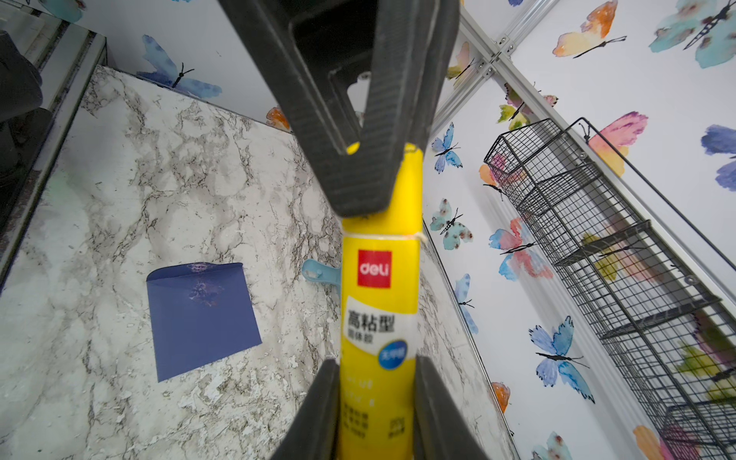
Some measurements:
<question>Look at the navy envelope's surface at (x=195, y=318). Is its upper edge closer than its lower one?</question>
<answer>No.</answer>
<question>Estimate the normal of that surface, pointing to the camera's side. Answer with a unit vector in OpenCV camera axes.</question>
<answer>[0.58, -0.53, -0.62]</answer>
